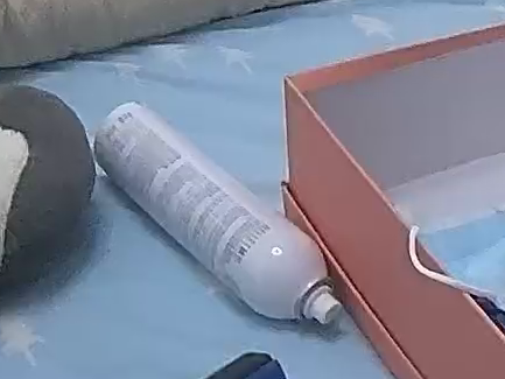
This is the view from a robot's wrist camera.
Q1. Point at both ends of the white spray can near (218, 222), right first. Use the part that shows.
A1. (335, 321) and (105, 119)

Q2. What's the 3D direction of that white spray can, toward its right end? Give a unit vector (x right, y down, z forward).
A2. [0.65, 0.52, -0.56]

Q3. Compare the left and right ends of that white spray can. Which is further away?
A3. Left.

